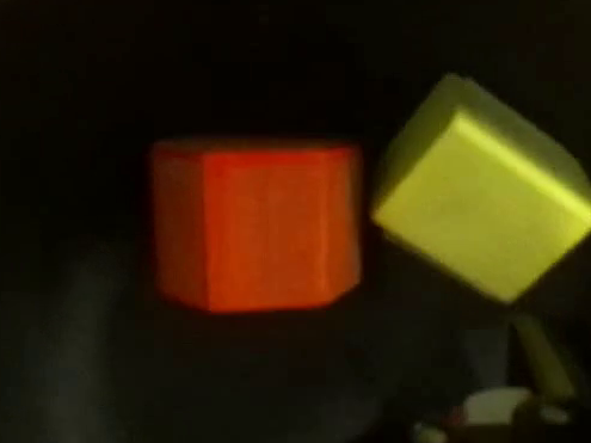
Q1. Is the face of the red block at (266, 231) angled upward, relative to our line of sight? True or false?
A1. false

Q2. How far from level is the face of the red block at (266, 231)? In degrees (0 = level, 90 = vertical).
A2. 6°

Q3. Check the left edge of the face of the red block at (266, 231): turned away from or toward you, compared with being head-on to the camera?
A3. toward

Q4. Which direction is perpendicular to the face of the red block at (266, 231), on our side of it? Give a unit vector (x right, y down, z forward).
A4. (0.19, 0.16, -0.97)

